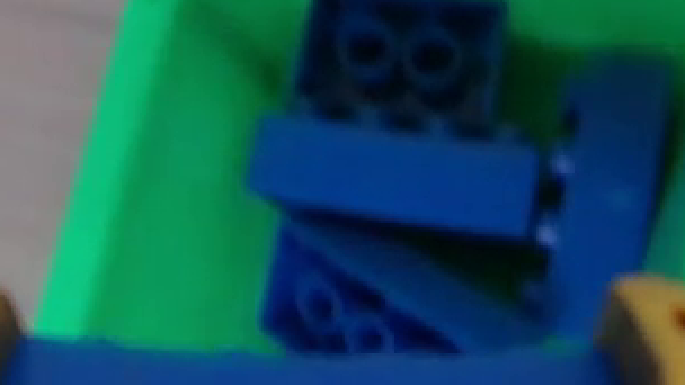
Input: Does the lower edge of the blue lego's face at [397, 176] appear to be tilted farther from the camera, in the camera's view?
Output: no
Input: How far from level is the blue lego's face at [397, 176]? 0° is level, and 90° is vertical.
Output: 2 deg
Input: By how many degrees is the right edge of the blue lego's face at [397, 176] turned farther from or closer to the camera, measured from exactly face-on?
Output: 10 deg closer
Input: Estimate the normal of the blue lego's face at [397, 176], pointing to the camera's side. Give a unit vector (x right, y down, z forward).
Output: [-0.22, -0.14, -0.96]
